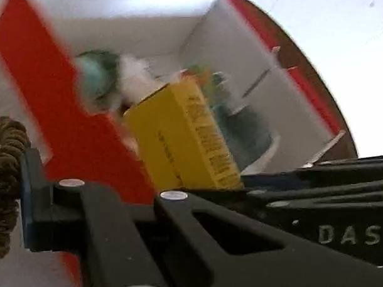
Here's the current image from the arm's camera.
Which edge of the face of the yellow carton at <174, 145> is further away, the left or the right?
left
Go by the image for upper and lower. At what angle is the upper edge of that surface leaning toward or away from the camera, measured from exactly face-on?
toward by 3°
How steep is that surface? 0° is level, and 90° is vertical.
77°
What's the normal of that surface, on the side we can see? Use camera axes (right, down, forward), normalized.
x=-0.45, y=0.04, z=-0.89
